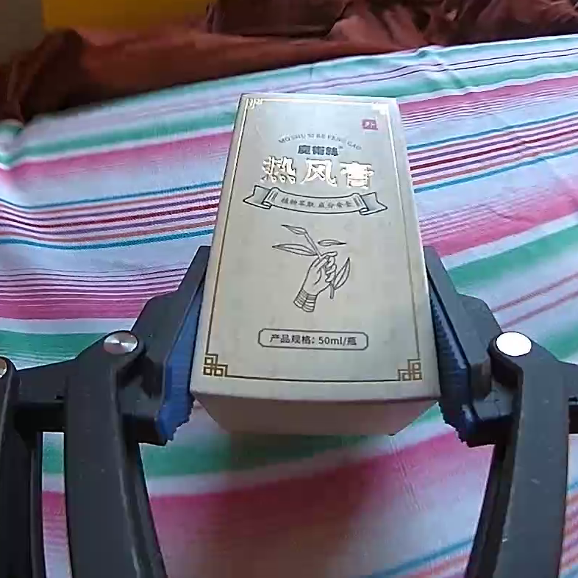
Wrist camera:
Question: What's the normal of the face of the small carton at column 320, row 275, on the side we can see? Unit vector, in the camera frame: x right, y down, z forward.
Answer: x=0.01, y=-0.44, z=-0.90

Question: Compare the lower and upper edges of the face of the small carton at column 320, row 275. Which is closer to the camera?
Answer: lower

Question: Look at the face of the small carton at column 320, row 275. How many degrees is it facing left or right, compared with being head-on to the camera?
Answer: 4 deg right

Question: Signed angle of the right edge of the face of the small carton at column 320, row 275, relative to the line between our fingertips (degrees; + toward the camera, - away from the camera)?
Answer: -2

